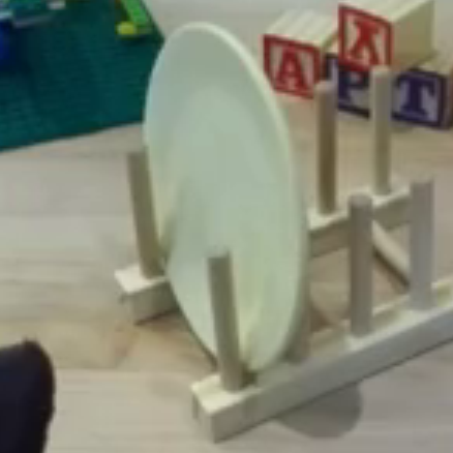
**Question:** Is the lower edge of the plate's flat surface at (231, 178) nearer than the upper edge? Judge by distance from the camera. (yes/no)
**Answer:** No

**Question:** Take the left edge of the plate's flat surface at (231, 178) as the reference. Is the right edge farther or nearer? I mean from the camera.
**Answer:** Nearer

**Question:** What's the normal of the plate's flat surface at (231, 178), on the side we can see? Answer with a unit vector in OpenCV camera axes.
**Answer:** (-0.88, 0.19, -0.44)

